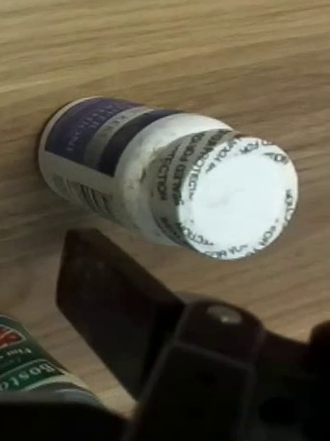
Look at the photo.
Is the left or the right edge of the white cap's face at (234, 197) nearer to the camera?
left

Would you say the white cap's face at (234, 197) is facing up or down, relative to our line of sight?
down

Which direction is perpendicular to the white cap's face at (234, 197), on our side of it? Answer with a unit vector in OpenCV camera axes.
x=0.57, y=0.28, z=-0.78

